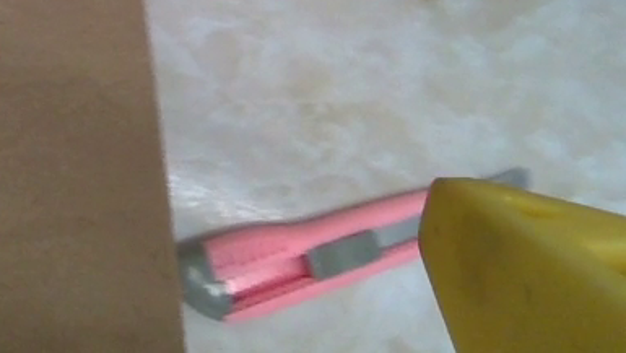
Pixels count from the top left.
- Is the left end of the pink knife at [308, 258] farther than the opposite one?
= nope
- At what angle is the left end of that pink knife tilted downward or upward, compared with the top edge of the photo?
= 18° down
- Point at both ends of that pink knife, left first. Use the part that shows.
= [184, 297] and [438, 216]
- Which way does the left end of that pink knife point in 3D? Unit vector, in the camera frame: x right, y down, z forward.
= [-0.87, 0.29, -0.39]
